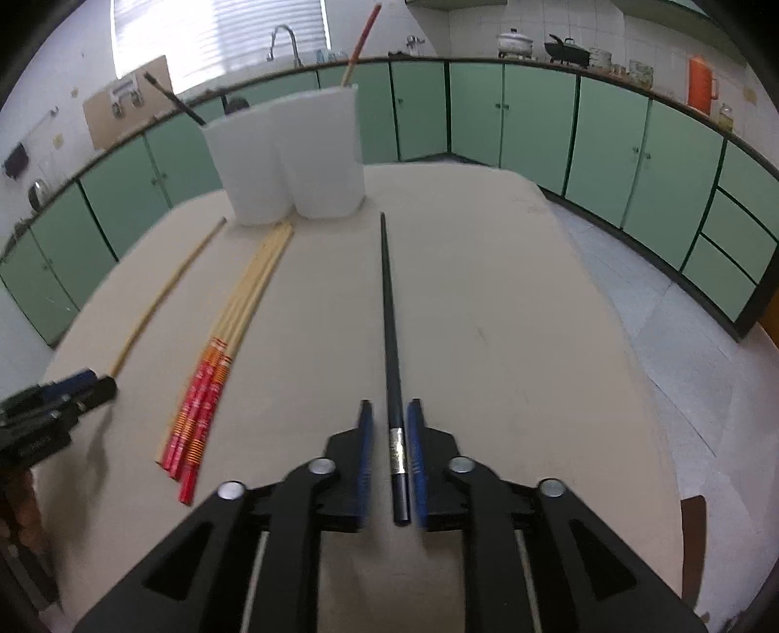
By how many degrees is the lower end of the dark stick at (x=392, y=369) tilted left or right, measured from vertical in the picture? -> 4° right.
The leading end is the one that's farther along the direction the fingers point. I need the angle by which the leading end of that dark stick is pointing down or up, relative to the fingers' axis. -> 33° up.
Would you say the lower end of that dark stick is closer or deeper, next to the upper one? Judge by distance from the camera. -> Closer.
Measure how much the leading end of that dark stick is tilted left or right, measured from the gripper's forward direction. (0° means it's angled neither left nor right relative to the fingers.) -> 3° left.
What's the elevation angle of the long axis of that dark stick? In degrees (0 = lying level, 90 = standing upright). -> 0°.
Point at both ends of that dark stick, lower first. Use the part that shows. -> (x=401, y=525) and (x=382, y=213)
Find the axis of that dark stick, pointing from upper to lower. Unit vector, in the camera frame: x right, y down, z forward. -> x=0.04, y=0.71, z=-0.70
